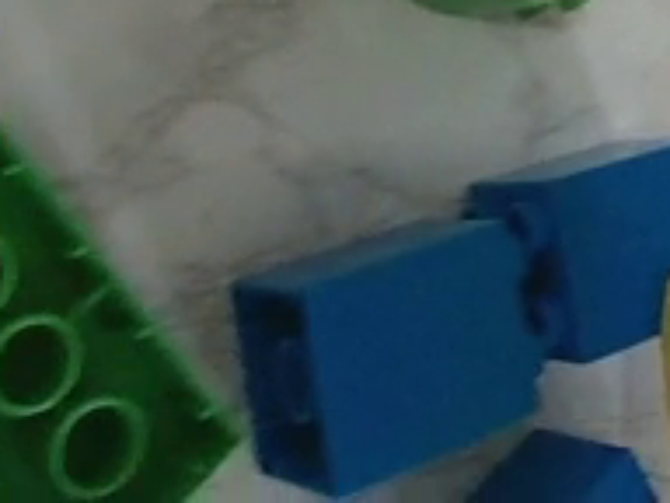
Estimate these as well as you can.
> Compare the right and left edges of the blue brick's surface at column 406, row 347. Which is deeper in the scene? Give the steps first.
Normal (right, down, forward): x=0.44, y=0.05, z=-0.89
Result: the right edge
